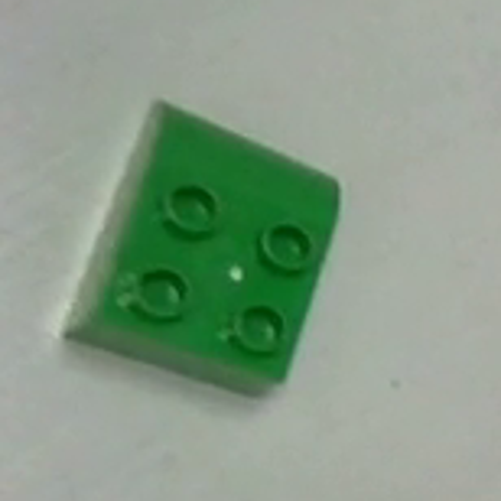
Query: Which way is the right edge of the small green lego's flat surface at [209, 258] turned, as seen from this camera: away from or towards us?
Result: Away
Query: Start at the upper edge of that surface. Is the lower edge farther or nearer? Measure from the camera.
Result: Nearer
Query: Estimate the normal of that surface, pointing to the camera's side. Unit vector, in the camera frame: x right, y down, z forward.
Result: (0.33, -0.23, -0.92)
